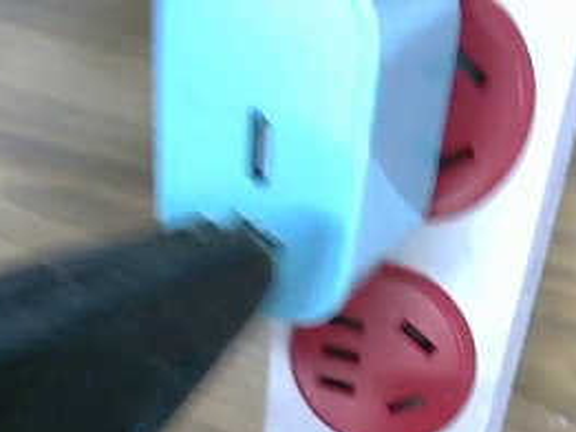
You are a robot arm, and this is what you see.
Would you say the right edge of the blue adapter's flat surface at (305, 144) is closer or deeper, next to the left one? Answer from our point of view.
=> closer
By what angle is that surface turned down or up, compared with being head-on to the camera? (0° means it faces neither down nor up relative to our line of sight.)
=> 11 degrees down
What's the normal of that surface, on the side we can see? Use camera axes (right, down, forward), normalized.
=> x=-0.41, y=0.24, z=-0.88
